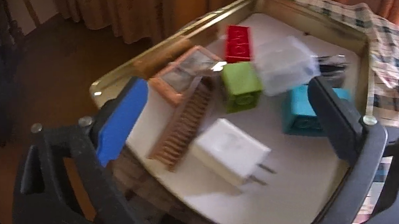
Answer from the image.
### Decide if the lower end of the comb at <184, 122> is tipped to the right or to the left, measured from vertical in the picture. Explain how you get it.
Ends: lower <161, 166>; upper <207, 77>
Result: Left

